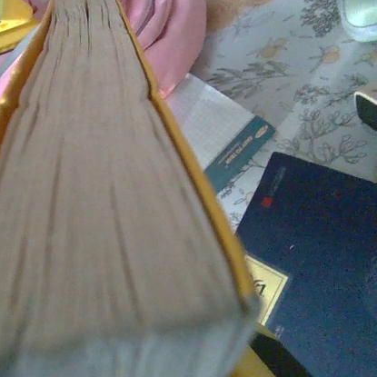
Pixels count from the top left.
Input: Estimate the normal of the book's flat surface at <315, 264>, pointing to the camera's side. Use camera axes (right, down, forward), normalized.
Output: (-0.39, -0.21, -0.90)
